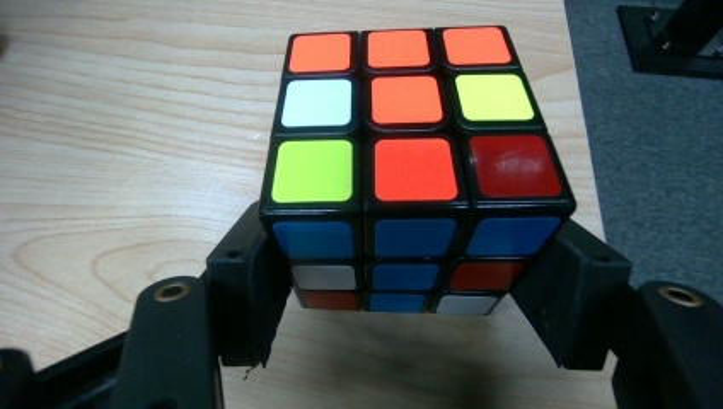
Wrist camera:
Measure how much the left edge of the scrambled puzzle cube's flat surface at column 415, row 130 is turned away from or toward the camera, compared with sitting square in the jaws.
2° away from the camera
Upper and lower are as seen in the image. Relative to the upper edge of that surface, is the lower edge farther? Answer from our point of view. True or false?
false
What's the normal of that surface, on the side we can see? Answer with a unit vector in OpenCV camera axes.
x=-0.03, y=-0.48, z=-0.88
